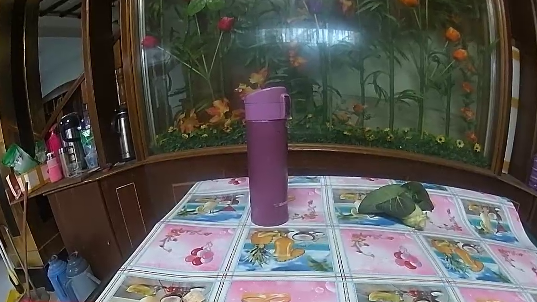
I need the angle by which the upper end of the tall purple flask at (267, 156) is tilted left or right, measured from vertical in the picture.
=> Left by 3 degrees
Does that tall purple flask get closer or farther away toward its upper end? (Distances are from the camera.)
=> Closer
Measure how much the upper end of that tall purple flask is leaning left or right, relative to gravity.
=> 0 degrees
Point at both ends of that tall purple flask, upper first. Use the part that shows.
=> (264, 86) and (270, 226)
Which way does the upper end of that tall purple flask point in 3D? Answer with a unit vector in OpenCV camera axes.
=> [-0.04, -0.98, -0.19]
